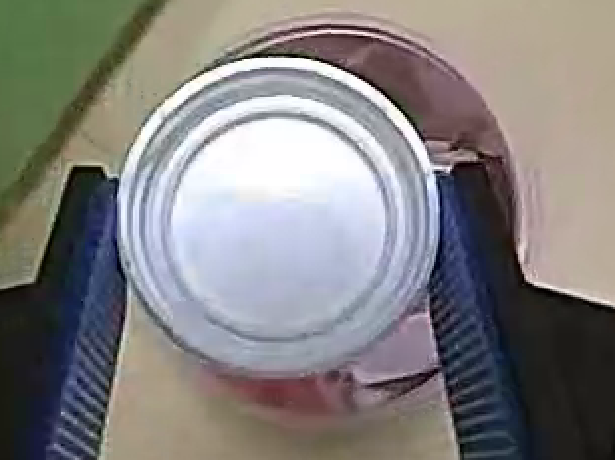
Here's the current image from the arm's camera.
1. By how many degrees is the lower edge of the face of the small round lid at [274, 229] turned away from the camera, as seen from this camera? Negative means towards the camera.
4
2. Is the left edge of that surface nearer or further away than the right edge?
Further away
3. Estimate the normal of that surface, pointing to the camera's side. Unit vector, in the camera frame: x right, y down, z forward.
(-0.16, 0.08, -0.98)
